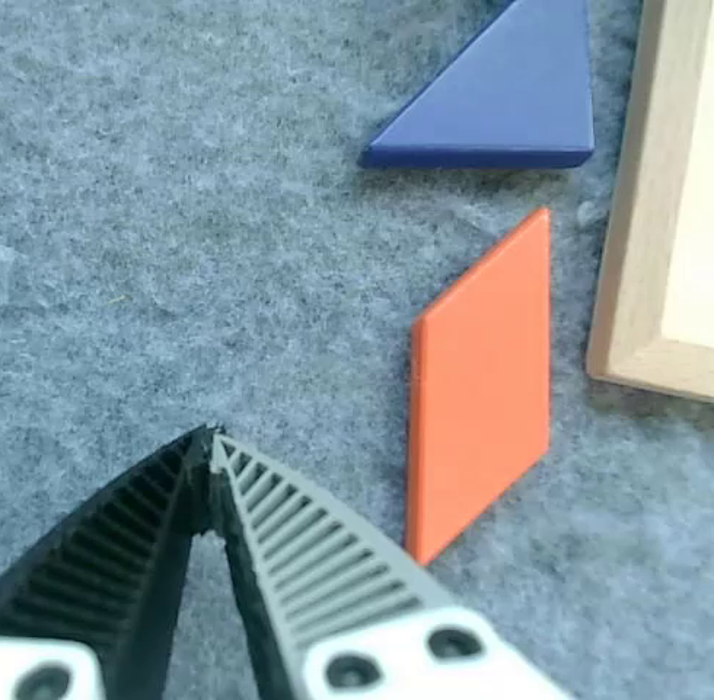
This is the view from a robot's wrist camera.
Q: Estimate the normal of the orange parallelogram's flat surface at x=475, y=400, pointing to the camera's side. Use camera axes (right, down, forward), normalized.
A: [0.19, -0.07, -0.98]
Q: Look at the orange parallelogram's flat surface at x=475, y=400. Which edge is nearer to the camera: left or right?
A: left
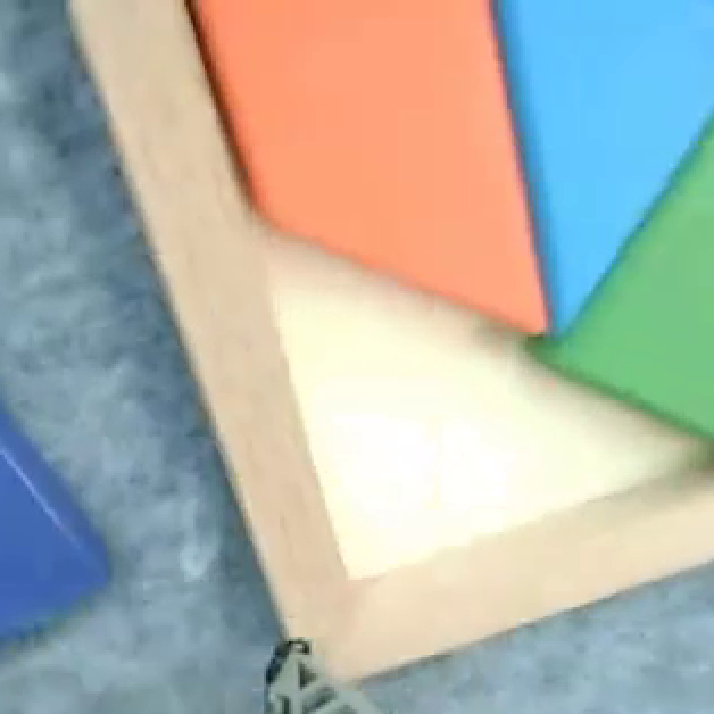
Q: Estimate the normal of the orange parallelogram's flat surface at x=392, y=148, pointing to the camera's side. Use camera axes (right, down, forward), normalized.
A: [0.29, 0.34, -0.89]
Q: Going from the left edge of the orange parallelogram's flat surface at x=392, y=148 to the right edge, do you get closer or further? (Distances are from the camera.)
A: further
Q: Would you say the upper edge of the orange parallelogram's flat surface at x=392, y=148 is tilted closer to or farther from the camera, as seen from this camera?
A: closer
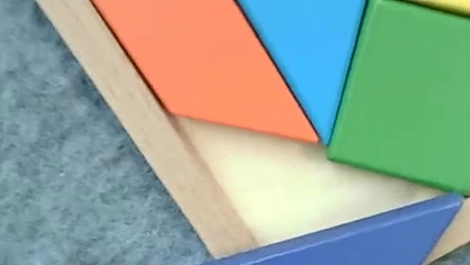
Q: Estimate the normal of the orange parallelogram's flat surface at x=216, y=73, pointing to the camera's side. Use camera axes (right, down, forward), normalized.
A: [-0.12, 0.08, -0.99]
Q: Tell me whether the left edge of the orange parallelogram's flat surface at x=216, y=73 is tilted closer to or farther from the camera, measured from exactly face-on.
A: farther
